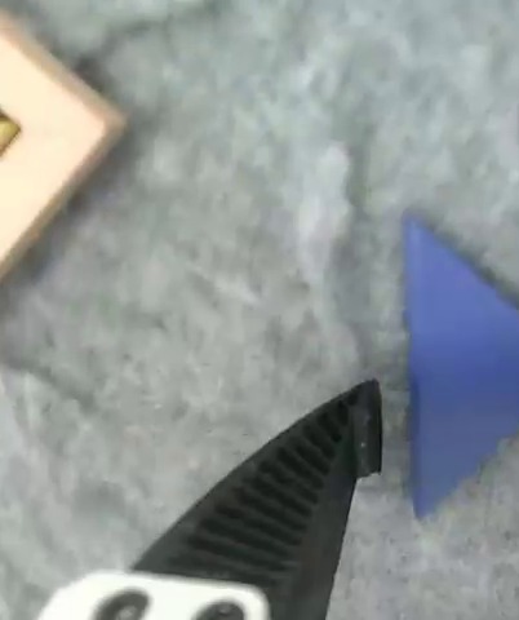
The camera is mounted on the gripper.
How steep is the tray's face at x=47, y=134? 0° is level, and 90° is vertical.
1°

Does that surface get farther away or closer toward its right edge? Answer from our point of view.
closer

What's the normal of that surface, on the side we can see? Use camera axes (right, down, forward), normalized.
x=-0.15, y=0.30, z=-0.94

